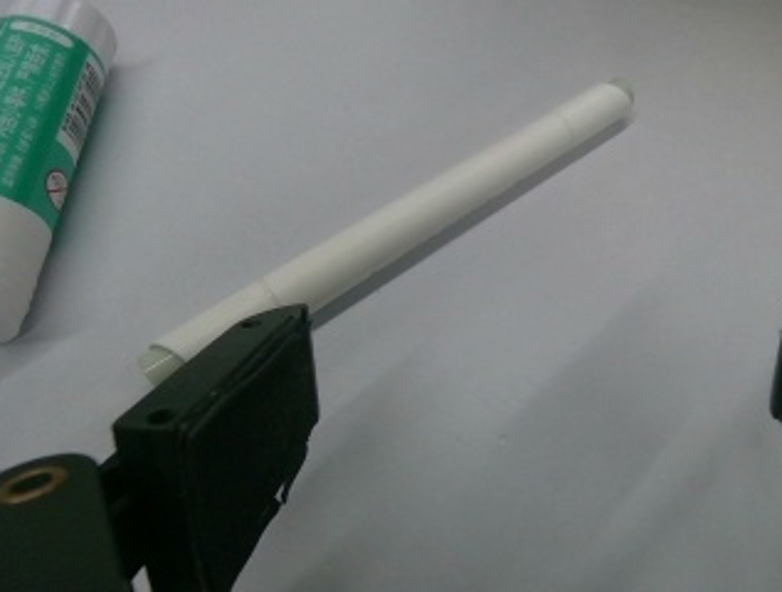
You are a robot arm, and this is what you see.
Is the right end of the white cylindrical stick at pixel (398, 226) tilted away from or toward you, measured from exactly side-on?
Away from me.
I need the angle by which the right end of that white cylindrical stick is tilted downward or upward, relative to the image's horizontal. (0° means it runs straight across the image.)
Upward by 29°.
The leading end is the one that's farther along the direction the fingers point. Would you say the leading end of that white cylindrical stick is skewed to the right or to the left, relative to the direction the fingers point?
To the right.
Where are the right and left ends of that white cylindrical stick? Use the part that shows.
(634, 95) and (143, 370)
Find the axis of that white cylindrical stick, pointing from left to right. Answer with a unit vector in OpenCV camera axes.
(0.83, -0.52, 0.23)
